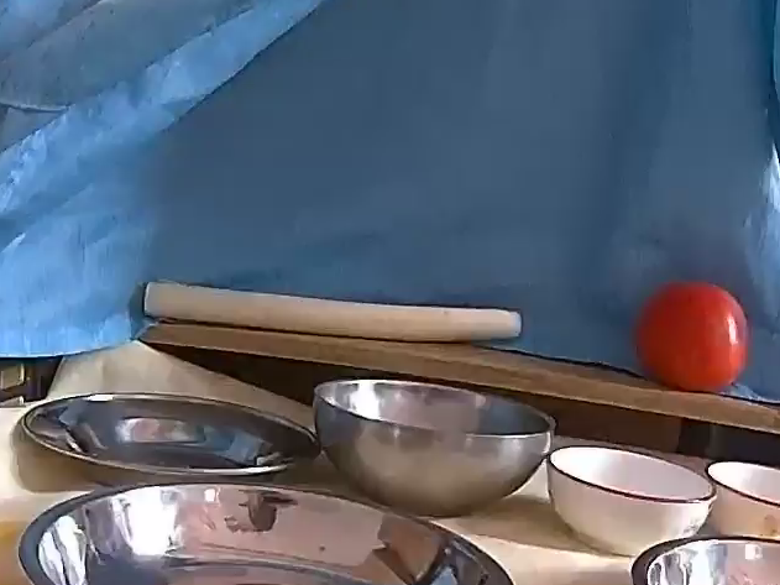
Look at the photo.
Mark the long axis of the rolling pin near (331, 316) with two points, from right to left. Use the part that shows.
(520, 335) and (142, 304)

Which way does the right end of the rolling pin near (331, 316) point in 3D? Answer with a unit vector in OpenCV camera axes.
[0.99, 0.10, 0.14]

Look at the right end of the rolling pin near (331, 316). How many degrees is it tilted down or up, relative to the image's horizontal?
Down by 5°

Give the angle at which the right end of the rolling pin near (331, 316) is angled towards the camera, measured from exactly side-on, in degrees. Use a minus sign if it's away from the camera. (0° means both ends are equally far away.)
-5

